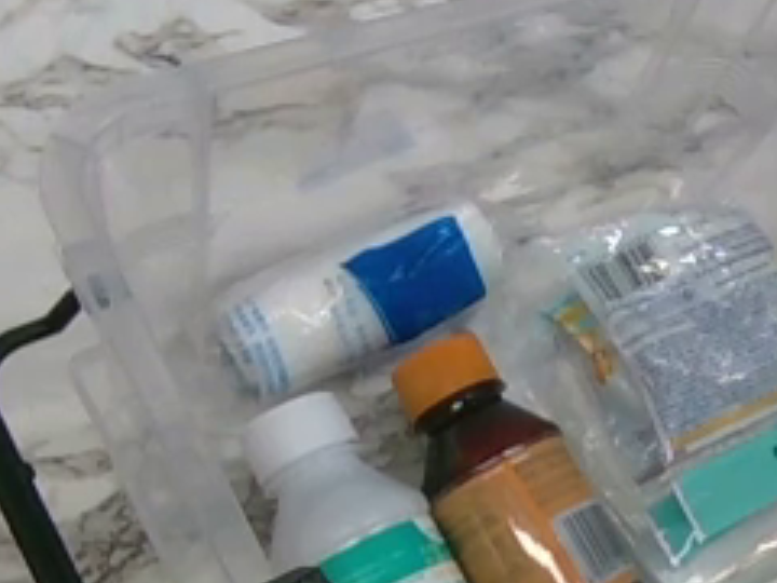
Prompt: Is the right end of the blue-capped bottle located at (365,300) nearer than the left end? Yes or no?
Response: No

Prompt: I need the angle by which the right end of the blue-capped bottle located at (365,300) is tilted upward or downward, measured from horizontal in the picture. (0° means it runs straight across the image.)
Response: 24° up

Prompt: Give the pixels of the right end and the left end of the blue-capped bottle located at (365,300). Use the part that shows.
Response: (499,242) and (225,362)

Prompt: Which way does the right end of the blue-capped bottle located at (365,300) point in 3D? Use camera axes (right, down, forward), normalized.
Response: x=0.88, y=-0.41, z=0.24

